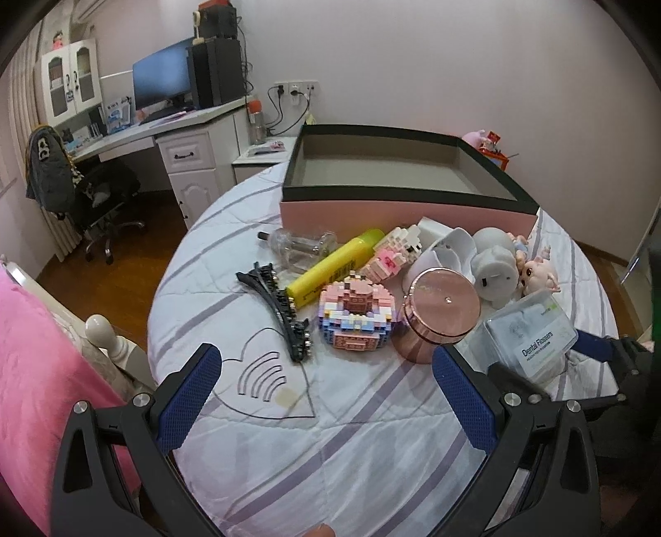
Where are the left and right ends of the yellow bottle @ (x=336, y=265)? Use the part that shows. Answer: (x=290, y=299) and (x=383, y=232)
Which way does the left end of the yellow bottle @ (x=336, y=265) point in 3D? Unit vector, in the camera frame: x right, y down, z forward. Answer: [-0.72, 0.52, -0.46]
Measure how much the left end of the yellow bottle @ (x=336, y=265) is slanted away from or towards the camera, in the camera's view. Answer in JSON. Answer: {"direction": "towards", "degrees": 30}
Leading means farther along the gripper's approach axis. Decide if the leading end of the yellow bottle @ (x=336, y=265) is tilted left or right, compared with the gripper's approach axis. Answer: right
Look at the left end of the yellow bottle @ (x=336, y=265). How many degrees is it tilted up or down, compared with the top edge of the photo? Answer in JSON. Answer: {"direction": "down", "degrees": 36}
